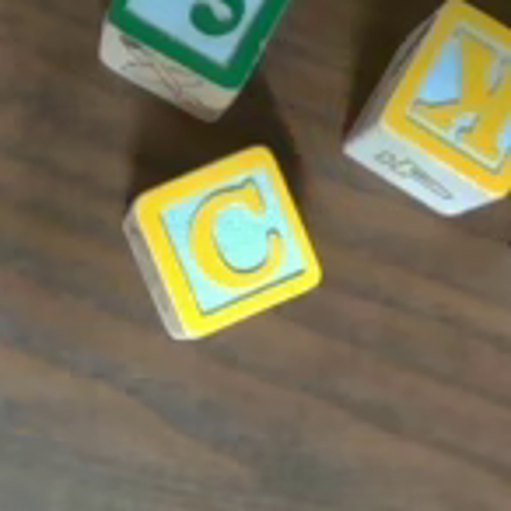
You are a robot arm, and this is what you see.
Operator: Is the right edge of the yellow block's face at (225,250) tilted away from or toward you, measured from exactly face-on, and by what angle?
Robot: Away by 9 degrees.
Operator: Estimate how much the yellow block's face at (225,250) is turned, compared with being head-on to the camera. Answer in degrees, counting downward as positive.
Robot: -6
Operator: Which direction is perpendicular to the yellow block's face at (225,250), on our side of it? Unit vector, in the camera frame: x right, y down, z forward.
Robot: x=0.17, y=-0.10, z=-0.98
